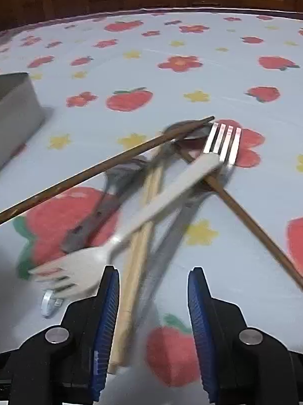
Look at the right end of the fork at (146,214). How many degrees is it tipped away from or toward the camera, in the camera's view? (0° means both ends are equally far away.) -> 22° away
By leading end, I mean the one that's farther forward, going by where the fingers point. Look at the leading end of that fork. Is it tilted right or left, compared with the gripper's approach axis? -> right
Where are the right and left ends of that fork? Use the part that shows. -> (242,130) and (50,297)
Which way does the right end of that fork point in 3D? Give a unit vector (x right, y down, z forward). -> [0.71, -0.61, 0.34]
